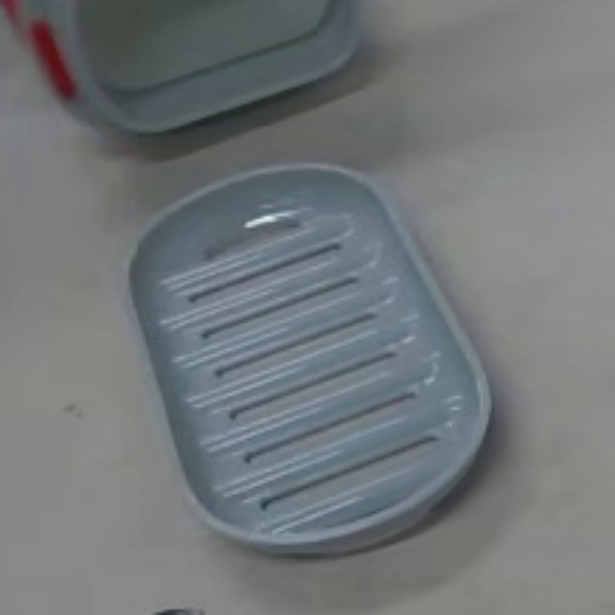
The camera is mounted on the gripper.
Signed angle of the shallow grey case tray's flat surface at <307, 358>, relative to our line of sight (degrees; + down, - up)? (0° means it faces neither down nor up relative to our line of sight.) -44
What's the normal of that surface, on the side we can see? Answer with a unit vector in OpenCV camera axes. (-0.25, -0.70, -0.67)
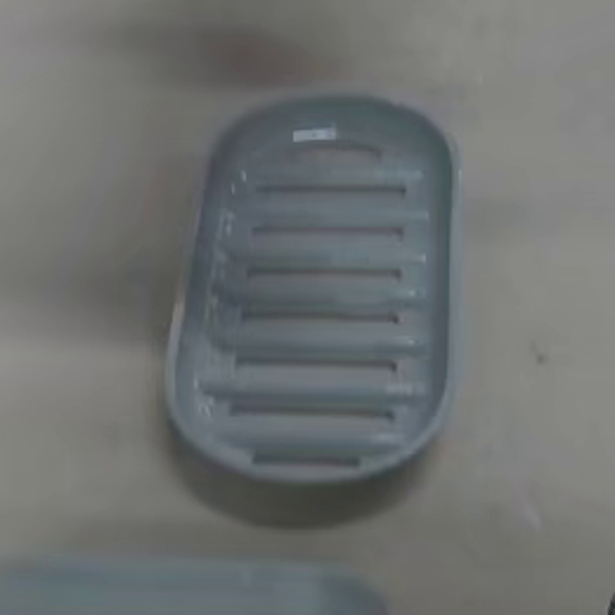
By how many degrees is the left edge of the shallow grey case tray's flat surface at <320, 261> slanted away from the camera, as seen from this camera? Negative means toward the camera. 4
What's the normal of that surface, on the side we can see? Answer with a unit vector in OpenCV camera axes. (-0.06, -0.66, -0.75)
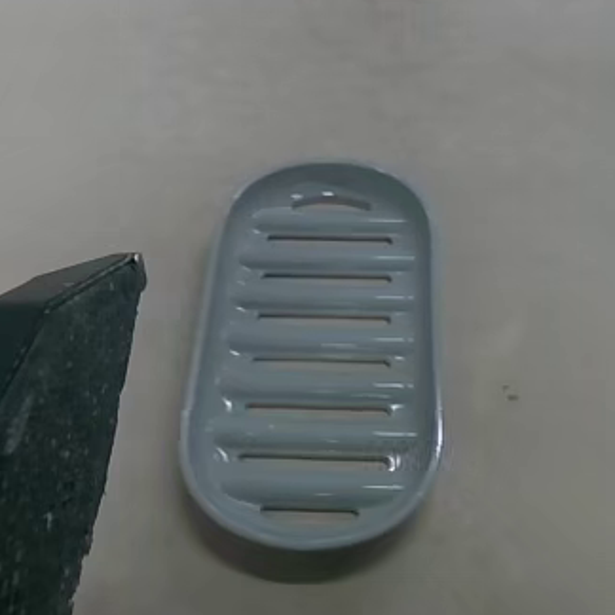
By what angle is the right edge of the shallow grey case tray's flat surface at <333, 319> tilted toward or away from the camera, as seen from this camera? 3° toward the camera
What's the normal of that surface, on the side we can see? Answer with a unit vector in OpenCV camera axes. (-0.08, -0.55, -0.83)
